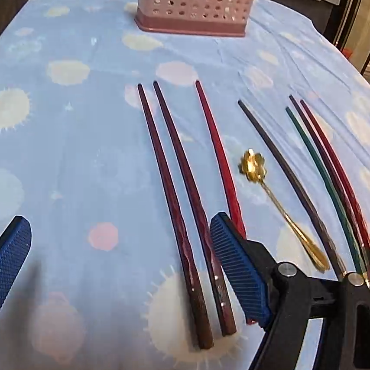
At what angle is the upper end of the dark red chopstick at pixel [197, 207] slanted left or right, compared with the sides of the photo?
left by 16 deg
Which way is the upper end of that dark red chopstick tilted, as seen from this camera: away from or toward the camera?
away
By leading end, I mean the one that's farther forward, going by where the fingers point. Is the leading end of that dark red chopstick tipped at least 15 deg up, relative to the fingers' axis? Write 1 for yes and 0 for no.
1
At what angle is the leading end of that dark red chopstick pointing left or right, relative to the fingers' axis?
left by 8 deg
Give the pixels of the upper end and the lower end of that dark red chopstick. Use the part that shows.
[154, 81] and [229, 335]
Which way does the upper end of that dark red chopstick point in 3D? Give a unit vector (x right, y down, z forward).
x=-0.26, y=-0.84, z=0.48
